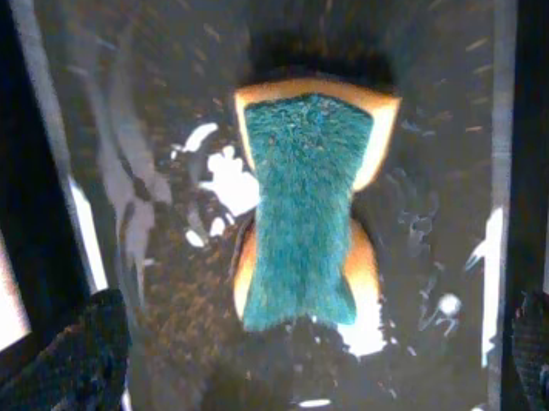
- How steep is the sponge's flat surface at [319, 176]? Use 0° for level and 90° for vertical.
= 4 deg
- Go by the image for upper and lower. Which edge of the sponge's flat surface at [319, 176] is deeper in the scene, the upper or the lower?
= lower
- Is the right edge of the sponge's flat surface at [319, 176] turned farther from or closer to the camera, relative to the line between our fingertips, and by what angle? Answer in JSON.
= {"direction": "closer", "degrees": 2}
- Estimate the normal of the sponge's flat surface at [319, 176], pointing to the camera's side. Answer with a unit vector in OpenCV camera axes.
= x=-0.12, y=0.35, z=-0.93
